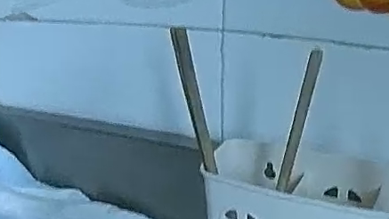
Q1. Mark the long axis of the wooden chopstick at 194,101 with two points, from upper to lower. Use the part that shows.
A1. 176,26 and 213,175

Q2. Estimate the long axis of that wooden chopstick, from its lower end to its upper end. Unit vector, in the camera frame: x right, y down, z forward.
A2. x=-0.24, y=-0.94, z=-0.25

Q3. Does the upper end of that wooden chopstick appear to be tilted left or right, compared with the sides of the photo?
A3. left

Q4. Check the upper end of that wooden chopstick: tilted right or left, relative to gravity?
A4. left

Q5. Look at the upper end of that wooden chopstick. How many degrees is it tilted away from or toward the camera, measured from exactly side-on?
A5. toward the camera by 14°

